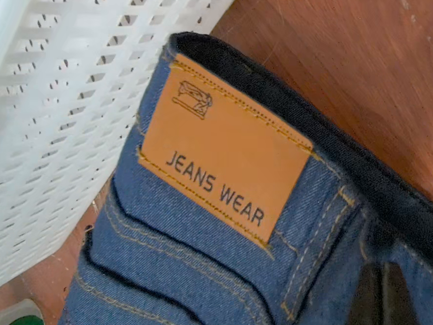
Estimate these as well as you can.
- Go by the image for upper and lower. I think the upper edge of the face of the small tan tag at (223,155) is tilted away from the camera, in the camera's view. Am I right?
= no
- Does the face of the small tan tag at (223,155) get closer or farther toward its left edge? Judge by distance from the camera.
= farther
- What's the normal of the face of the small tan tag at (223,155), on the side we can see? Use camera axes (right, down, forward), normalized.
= (-0.53, 0.35, -0.77)
